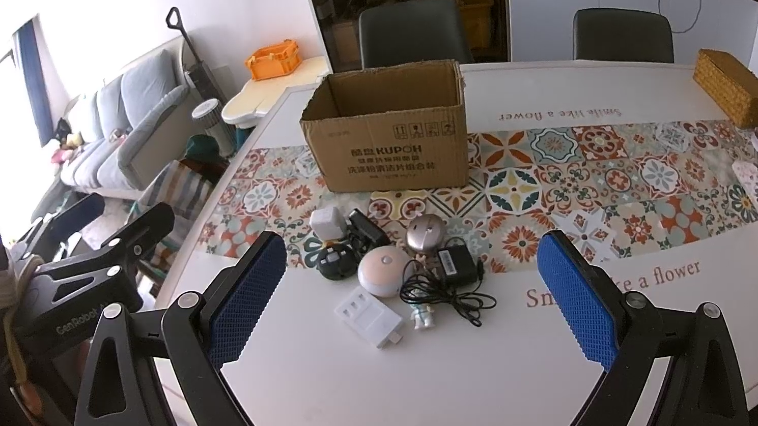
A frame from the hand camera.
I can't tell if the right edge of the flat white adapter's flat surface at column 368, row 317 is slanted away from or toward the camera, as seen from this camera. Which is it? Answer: Toward
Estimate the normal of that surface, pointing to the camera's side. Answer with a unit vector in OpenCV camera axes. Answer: [-0.25, -0.61, -0.75]
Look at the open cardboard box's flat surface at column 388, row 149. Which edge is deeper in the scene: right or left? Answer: Left
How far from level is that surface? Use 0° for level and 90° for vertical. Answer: 88 degrees
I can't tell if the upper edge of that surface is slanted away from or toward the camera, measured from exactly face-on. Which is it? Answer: Toward
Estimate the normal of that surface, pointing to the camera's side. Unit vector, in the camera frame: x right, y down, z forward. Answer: [-0.14, 0.80, -0.58]
